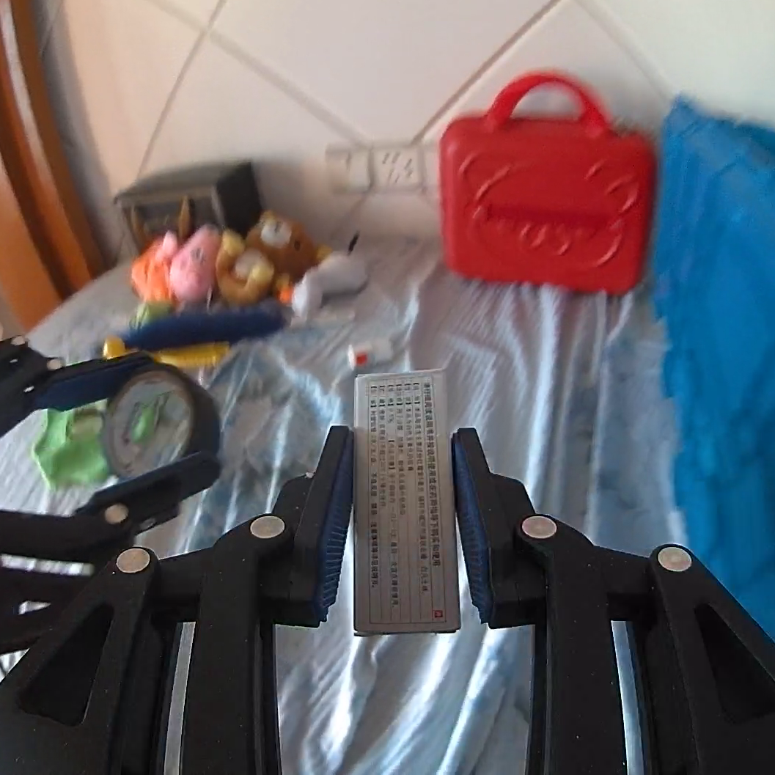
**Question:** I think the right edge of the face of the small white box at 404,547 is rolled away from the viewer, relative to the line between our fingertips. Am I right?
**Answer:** no

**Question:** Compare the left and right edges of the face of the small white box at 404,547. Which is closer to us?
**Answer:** right

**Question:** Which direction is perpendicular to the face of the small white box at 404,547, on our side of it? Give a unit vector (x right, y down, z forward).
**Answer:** x=-0.29, y=-0.39, z=-0.88

